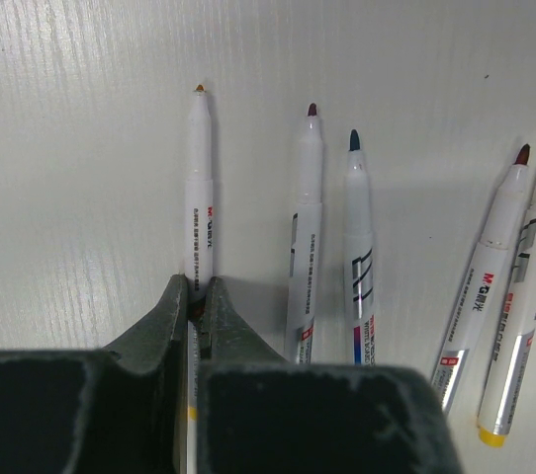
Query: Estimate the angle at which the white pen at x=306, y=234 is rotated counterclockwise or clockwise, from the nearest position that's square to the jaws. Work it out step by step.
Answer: Ends: upper x=314, y=104; lower x=297, y=363
Axis, lower to upper (right, down, forward): [0.05, -0.98, -0.19]
Fingers: [-0.07, -0.76, 0.65]
Result: CW by 2°
